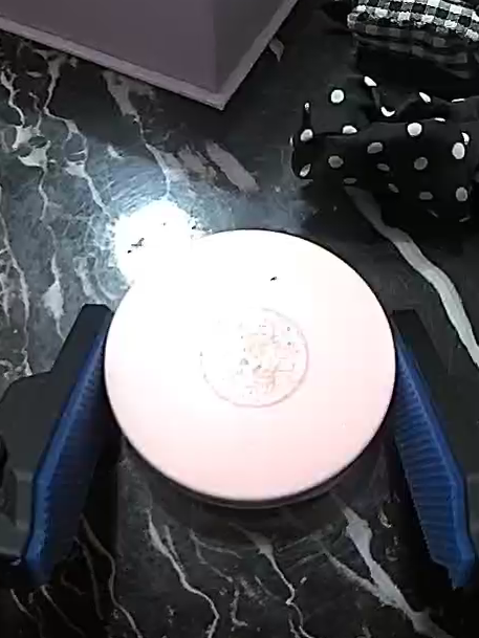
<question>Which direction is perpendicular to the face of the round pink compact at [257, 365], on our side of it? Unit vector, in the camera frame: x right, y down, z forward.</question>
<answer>(0.02, -0.37, -0.93)</answer>
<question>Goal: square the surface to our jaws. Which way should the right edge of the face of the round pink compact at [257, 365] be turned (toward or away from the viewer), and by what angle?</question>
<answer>0 degrees.</answer>
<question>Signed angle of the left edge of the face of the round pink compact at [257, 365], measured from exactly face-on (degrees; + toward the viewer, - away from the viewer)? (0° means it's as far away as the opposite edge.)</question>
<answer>2</answer>
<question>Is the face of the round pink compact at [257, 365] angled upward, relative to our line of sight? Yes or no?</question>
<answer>Yes.</answer>
